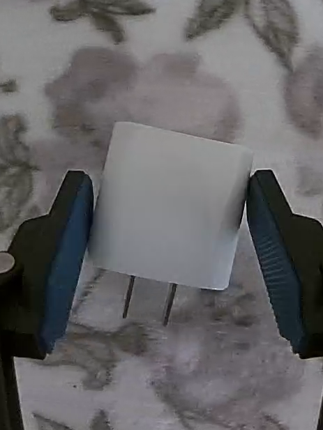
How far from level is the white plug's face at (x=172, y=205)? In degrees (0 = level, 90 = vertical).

8 degrees

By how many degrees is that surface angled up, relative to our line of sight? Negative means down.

-7

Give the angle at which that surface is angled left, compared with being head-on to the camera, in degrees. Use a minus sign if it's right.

-4

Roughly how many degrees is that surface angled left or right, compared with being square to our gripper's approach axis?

right by 2 degrees

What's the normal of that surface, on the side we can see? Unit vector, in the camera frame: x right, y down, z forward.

(0.04, 0.14, -0.99)

